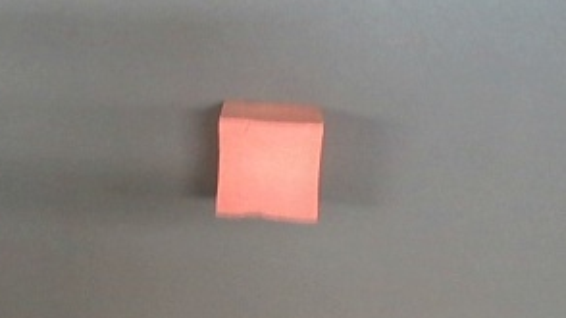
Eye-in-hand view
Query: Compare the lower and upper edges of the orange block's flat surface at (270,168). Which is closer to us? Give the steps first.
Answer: Normal (right, down, forward): [-0.03, 0.21, -0.98]
Result: Upper.
